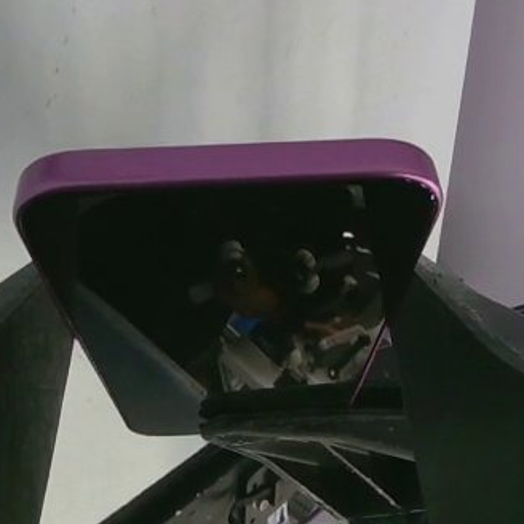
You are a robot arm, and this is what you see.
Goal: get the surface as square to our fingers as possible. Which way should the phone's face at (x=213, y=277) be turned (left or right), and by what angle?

turn it 3° left

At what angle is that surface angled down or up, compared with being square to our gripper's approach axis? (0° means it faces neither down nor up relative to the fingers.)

1° down

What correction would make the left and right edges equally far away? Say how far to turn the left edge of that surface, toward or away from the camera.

turn it 5° away from the camera

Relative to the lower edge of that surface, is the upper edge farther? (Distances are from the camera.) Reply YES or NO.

NO

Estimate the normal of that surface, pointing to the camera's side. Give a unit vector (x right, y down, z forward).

[0.08, 0.86, -0.51]

